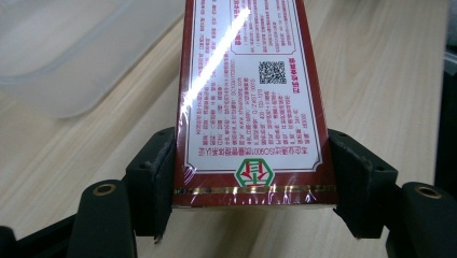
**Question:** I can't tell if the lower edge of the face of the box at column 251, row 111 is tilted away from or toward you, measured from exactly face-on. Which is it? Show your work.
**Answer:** Normal (right, down, forward): [0.02, -0.32, -0.95]
Result: Toward me.

